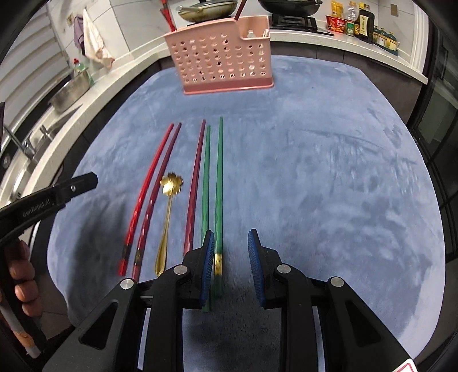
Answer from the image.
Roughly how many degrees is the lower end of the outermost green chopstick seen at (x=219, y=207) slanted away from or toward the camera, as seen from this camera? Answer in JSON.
{"direction": "toward", "degrees": 34}
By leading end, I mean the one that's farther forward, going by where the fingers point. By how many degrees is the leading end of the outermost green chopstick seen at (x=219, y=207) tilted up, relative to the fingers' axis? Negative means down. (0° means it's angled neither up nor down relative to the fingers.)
45
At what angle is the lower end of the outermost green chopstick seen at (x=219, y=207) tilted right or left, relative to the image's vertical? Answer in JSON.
{"direction": "left", "degrees": 1}
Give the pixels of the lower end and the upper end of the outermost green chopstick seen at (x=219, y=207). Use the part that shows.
(x=219, y=296) and (x=221, y=117)
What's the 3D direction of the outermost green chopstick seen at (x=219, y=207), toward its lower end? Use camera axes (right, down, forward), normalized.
[0.01, 0.84, -0.54]
